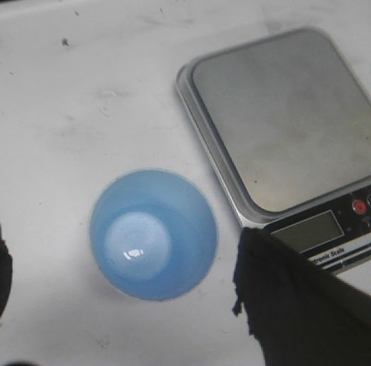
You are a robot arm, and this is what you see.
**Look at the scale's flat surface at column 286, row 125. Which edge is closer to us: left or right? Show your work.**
Normal (right, down, forward): x=0.25, y=-0.29, z=-0.93
Result: the left edge

